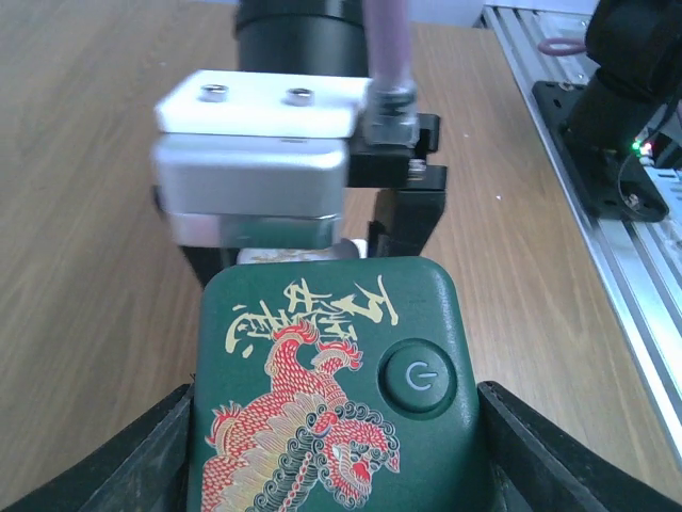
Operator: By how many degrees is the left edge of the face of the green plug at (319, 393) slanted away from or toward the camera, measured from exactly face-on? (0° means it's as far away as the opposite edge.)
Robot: 0°
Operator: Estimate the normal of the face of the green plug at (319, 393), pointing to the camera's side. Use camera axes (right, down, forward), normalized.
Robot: [0.04, -0.42, -0.91]
